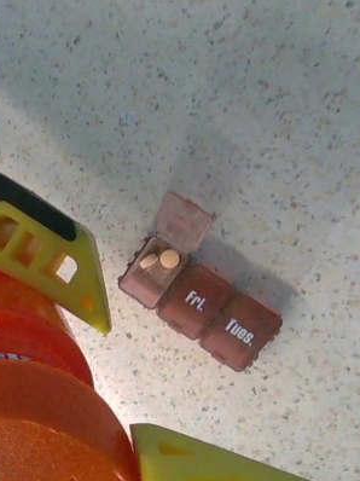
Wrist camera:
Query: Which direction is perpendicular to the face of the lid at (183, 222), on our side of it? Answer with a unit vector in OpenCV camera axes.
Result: x=-0.53, y=0.68, z=-0.51
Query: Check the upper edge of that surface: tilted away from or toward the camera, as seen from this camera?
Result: Toward the camera
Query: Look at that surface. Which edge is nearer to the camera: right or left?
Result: The right edge
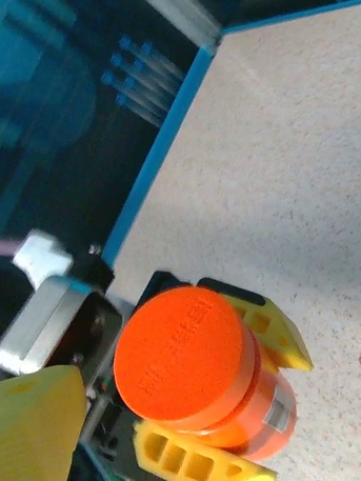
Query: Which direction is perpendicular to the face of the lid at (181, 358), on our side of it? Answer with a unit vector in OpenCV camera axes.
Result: x=-0.29, y=-0.55, z=-0.78
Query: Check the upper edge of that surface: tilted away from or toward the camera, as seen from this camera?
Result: Away from the camera
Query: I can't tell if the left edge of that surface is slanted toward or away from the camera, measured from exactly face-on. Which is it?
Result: Away from the camera
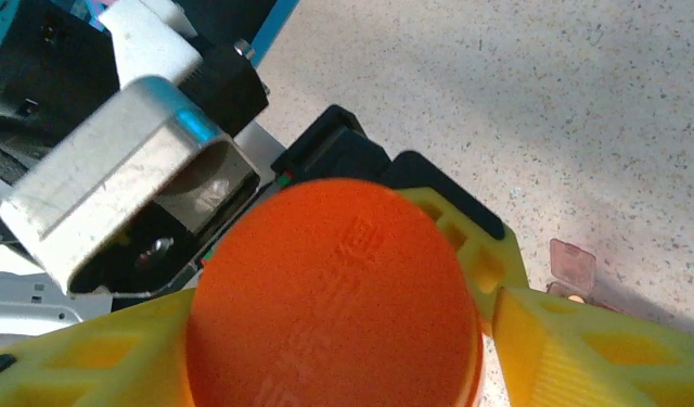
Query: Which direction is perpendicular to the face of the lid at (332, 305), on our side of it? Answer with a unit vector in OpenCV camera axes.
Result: x=-0.04, y=-0.34, z=-0.94
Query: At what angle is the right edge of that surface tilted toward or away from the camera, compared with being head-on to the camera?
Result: 4 degrees toward the camera
